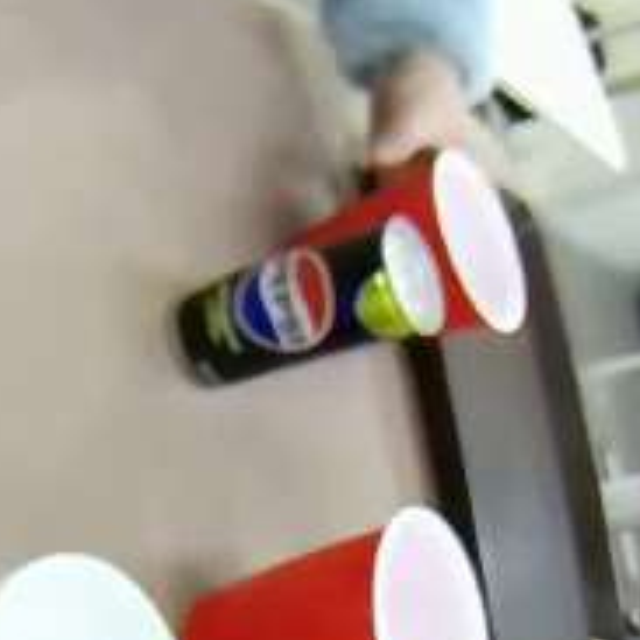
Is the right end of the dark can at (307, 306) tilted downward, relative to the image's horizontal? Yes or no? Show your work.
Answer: Ends: right (439, 272); left (176, 344)
Result: no
